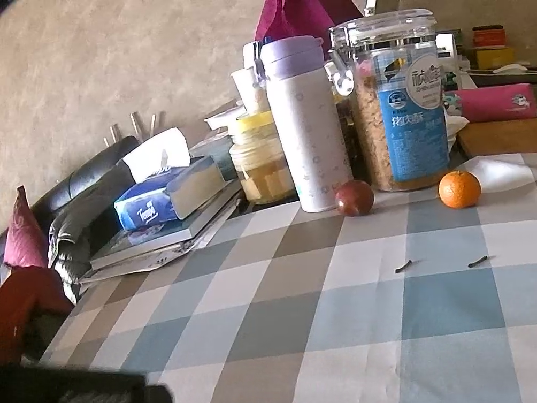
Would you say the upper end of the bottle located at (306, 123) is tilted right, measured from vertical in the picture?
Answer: no
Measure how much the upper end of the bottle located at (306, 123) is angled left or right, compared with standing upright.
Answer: right by 1°
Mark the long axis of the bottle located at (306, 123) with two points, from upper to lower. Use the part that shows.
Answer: (285, 38) and (330, 209)
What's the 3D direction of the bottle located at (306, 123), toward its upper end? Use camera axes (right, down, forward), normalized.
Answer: [-0.34, -0.90, -0.28]
